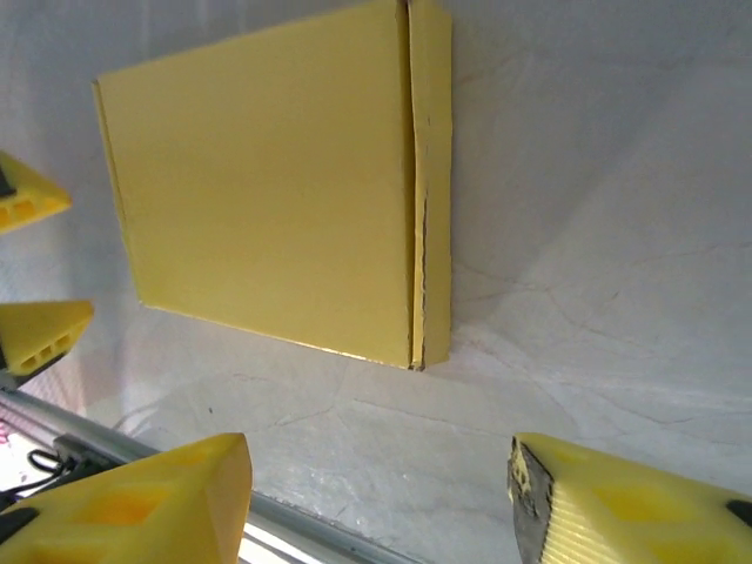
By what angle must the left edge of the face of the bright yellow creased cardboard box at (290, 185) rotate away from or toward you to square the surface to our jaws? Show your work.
Normal (right, down, forward): x=-0.55, y=0.27, z=-0.79
Line between the fingertips: x=1.00, y=-0.01, z=0.00
Result: Turn it toward me by 33 deg
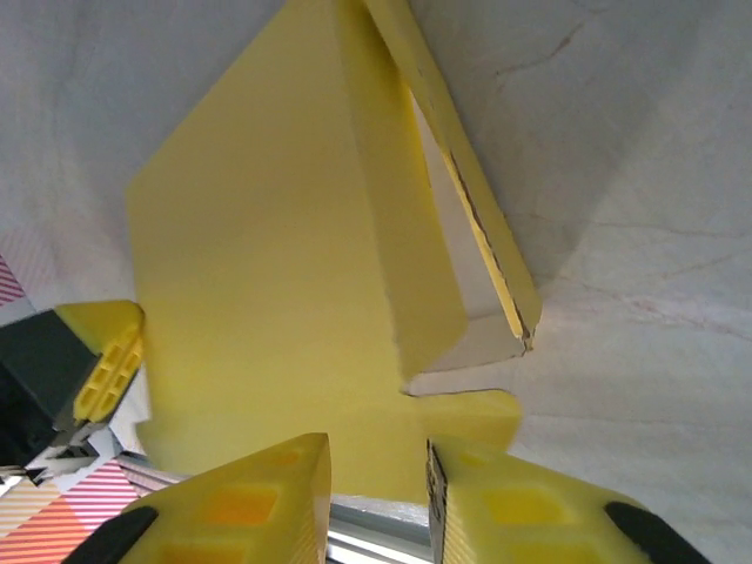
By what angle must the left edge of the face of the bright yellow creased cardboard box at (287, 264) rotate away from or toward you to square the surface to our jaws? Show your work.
Normal (right, down, forward): x=-0.65, y=0.07, z=-0.76
Line between the fingertips: x=1.00, y=-0.01, z=0.00
Result: Turn it toward me by 41 deg
